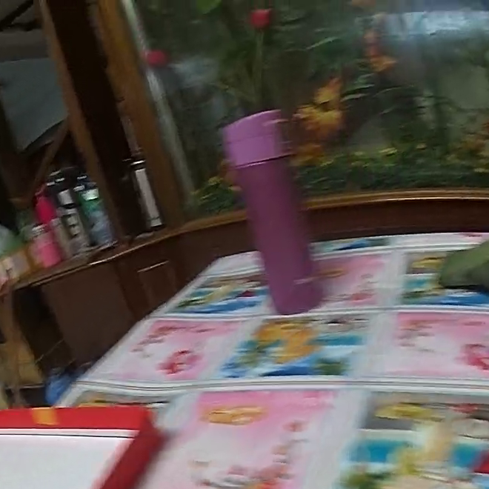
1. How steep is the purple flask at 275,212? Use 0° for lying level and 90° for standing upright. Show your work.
Ends: lower 301,312; upper 247,115
Axis, upper to lower (right, down, forward): x=0.27, y=0.93, z=0.23
Up: x=-0.25, y=-0.95, z=-0.20
Result: 88 degrees
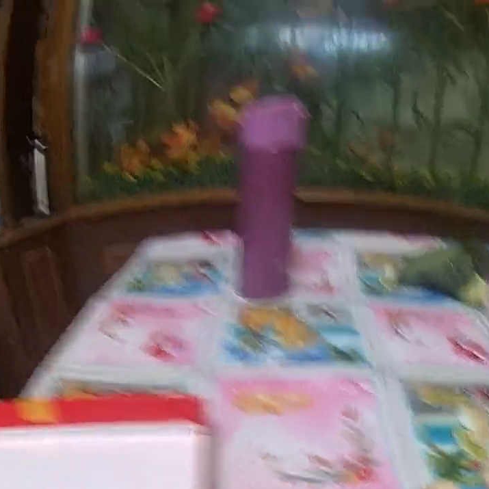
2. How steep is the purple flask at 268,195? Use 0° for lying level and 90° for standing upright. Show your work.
Ends: upper 273,95; lower 266,298
Axis, lower to upper (right, down, forward): x=-0.03, y=-0.95, z=-0.30
Up: x=-0.02, y=-0.96, z=-0.27
Result: 88 degrees
